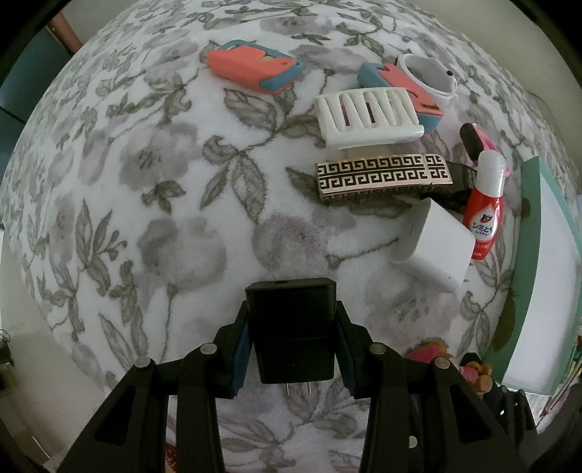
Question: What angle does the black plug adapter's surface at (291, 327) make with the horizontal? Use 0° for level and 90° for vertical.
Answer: 8 degrees.

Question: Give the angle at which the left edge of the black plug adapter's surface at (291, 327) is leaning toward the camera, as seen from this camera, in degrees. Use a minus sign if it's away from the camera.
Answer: -1

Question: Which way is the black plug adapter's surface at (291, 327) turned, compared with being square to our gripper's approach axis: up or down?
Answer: Up.

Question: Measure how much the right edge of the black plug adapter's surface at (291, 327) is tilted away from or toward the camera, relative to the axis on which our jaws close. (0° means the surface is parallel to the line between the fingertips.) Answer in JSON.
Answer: {"direction": "toward", "degrees": 2}

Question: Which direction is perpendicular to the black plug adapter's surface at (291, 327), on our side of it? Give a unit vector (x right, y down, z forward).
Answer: (-0.03, 0.03, -1.00)

